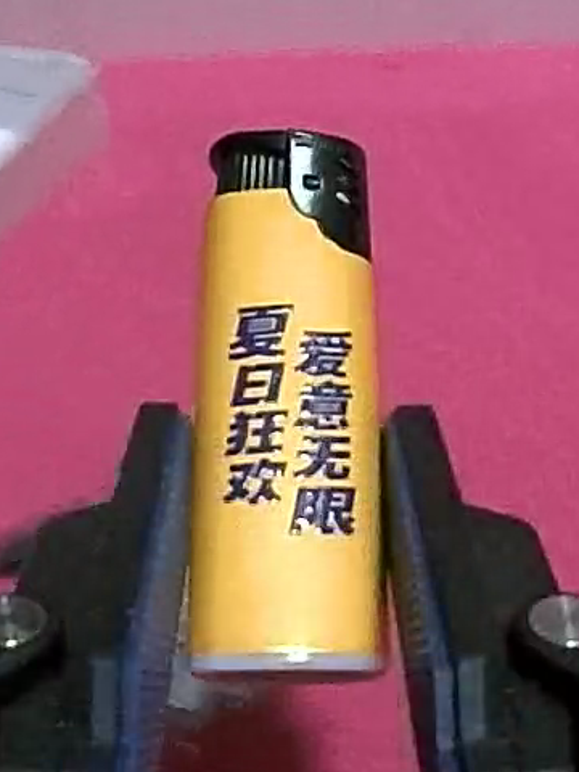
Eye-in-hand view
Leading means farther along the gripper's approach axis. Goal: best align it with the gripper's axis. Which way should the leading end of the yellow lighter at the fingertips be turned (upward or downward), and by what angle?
turn it downward by 41°
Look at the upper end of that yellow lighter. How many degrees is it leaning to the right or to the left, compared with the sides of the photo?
0°
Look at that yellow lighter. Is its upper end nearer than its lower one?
no
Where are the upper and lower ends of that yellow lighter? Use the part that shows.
(291, 129) and (289, 680)
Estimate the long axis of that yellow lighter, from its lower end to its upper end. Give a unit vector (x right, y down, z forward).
[0.00, -0.93, 0.38]
